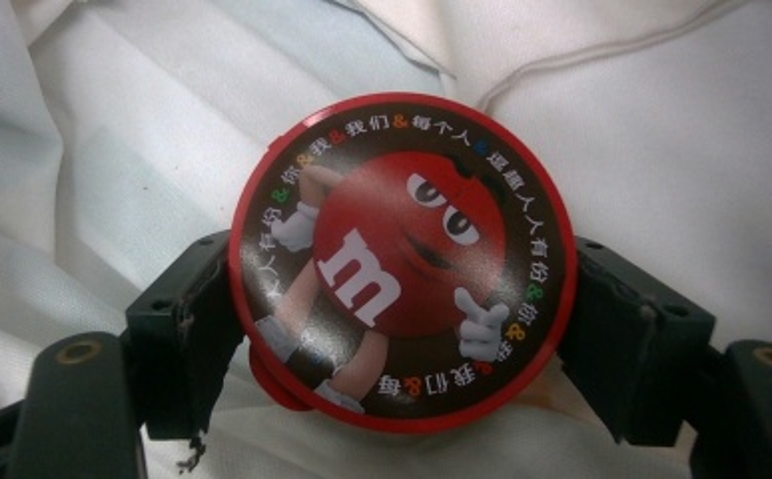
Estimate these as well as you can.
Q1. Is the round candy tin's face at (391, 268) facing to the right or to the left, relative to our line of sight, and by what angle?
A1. 5 degrees to the right

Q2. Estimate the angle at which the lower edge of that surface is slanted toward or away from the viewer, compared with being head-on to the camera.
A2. 8 degrees toward the viewer

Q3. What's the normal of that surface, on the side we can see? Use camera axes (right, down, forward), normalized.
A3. x=0.06, y=-0.20, z=-0.98

